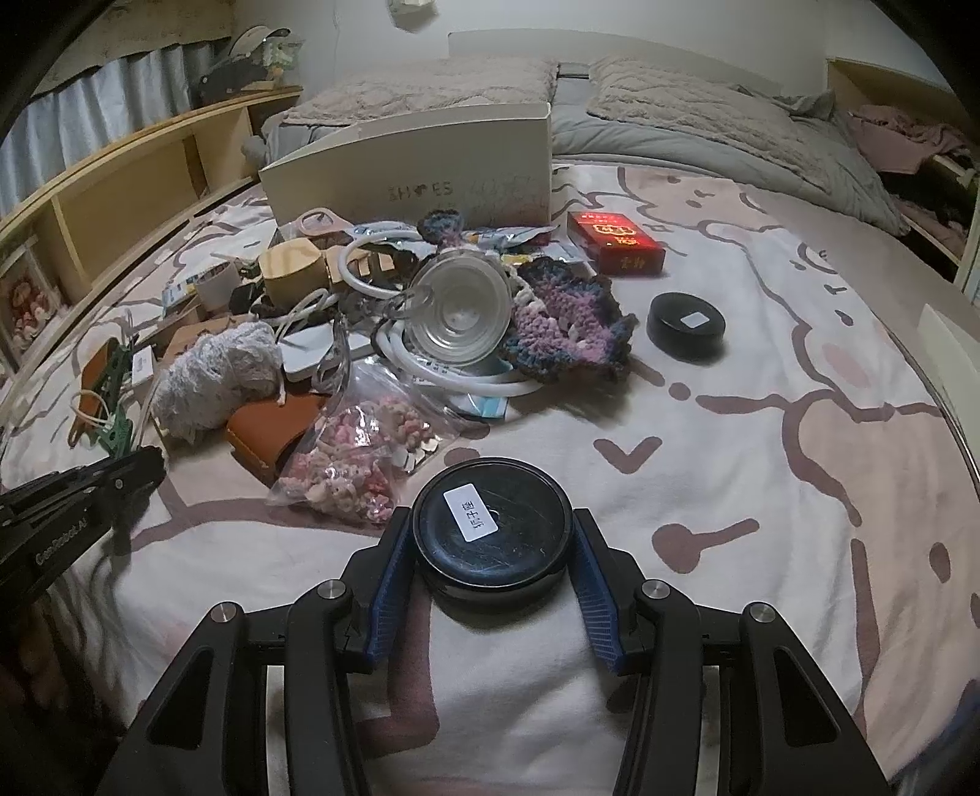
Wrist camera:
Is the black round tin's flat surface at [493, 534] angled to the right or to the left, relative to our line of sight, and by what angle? 2 degrees left
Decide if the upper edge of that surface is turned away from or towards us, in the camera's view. away
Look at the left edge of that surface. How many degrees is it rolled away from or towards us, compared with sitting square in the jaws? 2 degrees away
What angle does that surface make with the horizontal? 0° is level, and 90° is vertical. 3 degrees
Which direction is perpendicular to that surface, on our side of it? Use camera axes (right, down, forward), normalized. (-0.04, -0.76, -0.65)
